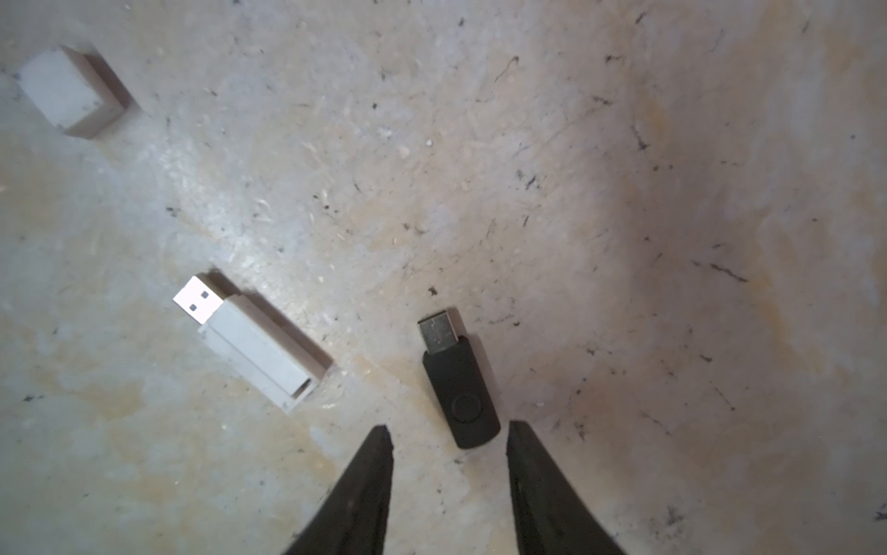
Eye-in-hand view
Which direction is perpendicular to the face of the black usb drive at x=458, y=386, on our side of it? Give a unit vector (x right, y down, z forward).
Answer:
(0.03, 0.18, -0.98)
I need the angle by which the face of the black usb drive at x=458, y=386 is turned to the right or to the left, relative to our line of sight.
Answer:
5 deg right
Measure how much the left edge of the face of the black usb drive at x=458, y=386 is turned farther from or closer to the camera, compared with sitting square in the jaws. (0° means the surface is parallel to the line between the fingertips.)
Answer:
3 deg closer
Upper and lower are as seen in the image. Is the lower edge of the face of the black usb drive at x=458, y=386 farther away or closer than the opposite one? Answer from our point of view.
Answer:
farther away
